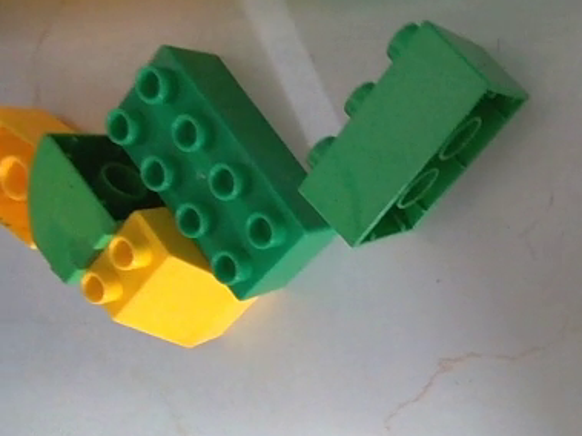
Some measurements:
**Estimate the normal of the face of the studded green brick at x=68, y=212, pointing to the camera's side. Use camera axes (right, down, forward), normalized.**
x=-0.58, y=0.11, z=-0.81

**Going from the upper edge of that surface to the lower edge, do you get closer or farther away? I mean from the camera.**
farther away

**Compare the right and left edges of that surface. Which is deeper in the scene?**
left

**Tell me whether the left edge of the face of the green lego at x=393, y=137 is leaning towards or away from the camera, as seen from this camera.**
away

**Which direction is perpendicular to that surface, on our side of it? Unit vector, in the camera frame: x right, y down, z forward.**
x=-0.57, y=0.12, z=-0.81

